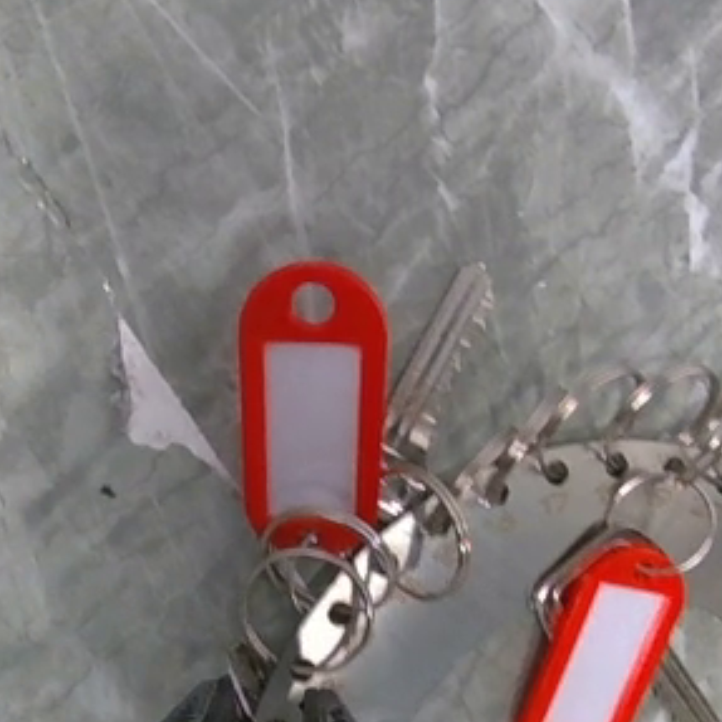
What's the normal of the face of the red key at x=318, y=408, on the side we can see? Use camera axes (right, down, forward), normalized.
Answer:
(0.08, 0.37, -0.92)
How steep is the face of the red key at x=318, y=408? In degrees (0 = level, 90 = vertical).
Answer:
23°
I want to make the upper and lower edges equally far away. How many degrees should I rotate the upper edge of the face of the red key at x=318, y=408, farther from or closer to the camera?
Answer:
Turn it farther from the camera by 25°
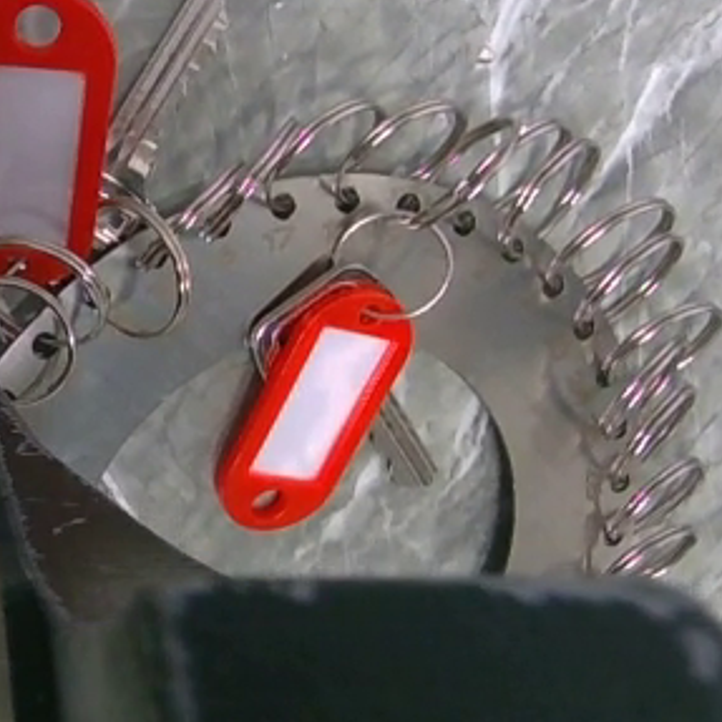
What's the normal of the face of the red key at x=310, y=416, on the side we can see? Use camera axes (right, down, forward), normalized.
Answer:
(0.48, 0.47, -0.74)
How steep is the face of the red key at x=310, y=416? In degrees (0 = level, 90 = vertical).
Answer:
8°
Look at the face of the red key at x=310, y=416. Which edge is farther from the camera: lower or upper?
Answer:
The lower edge
